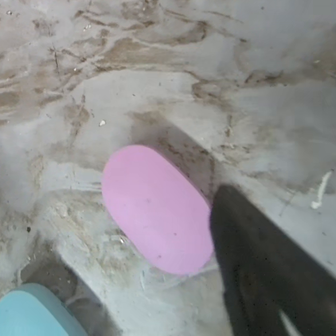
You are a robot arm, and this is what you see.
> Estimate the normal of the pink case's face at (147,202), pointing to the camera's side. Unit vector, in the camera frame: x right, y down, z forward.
(-0.31, 0.05, -0.95)
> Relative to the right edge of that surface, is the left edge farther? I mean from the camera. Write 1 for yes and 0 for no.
1
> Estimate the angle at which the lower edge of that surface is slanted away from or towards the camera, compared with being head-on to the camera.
Away by 7°
